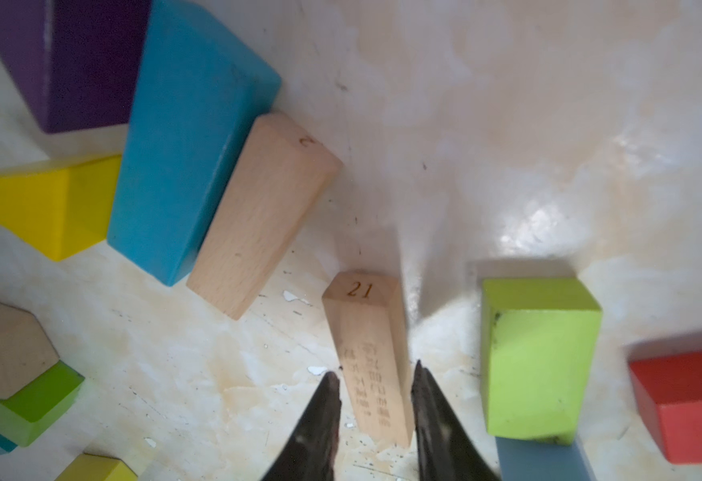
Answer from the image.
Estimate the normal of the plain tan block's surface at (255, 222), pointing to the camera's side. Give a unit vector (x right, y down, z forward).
[-0.31, 0.44, -0.84]

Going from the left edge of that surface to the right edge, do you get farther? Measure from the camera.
no

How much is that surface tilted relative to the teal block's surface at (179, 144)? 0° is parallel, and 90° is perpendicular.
4°

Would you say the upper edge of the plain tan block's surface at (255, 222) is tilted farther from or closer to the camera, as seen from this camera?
closer

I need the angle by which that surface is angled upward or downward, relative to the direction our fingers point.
up by 1°

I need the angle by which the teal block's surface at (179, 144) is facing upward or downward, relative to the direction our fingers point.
down by 1°

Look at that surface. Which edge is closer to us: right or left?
right

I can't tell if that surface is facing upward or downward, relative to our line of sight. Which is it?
down

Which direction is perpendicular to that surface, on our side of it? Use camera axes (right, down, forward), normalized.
[-0.26, 0.48, -0.84]

